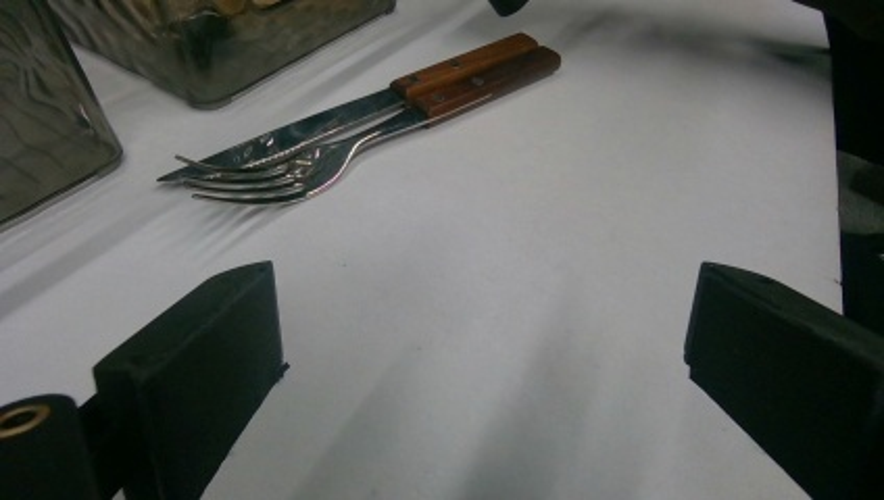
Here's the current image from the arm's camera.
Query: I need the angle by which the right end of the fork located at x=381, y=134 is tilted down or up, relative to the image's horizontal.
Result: up by 25°
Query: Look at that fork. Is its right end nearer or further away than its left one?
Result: further away
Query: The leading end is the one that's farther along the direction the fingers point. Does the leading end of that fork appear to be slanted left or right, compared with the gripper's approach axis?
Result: right
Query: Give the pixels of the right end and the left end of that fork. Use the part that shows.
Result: x=557, y=51 and x=204, y=218
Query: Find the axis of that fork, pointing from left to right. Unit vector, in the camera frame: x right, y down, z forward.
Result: [0.75, -0.49, 0.45]
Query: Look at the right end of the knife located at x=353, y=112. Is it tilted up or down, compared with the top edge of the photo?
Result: up
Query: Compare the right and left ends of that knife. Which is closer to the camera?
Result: the left end
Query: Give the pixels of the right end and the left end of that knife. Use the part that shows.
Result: x=535, y=38 and x=164, y=191
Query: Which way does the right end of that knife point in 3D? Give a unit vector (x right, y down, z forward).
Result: [0.76, -0.48, 0.44]
